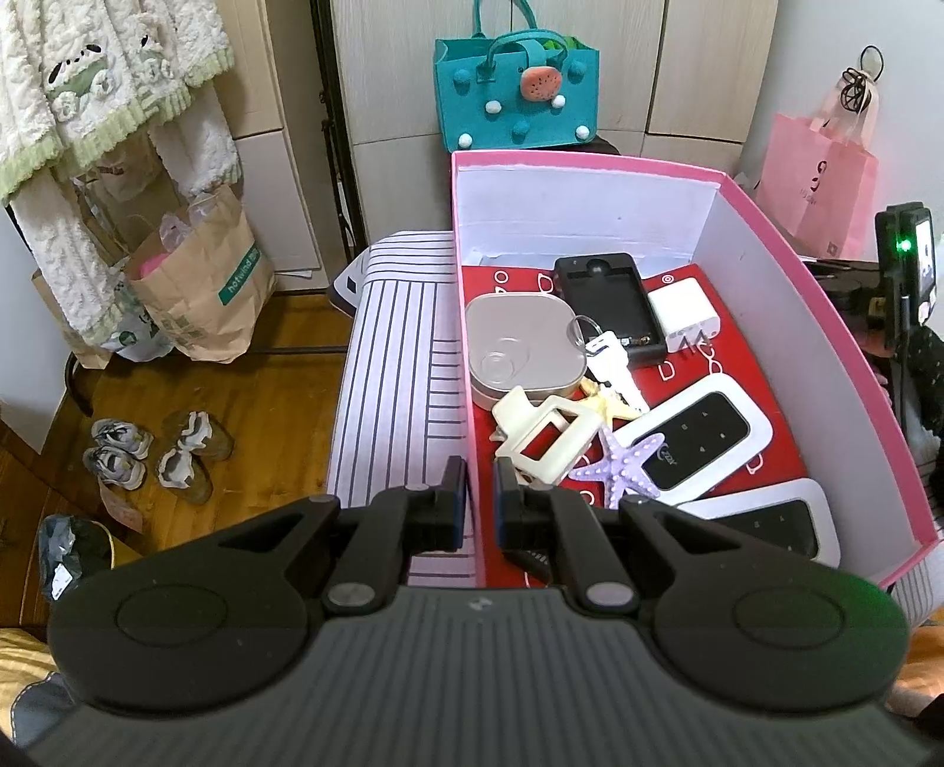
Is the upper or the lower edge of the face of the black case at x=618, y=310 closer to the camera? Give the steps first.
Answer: Normal (right, down, forward): [-0.01, -0.53, -0.85]
Result: lower
